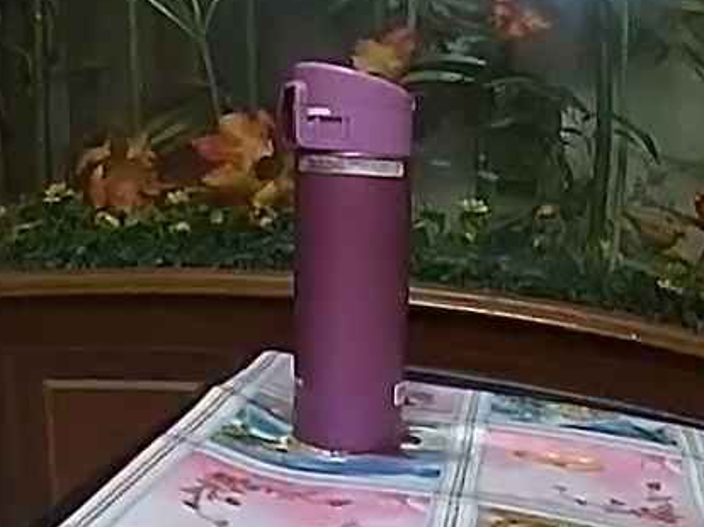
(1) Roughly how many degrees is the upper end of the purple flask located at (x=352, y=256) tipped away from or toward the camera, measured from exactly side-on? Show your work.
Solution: Ends: upper (x=356, y=64); lower (x=342, y=452)
Axis, lower to upper (right, down, forward): x=0.06, y=-0.99, z=-0.12
Result: 7 degrees toward the camera
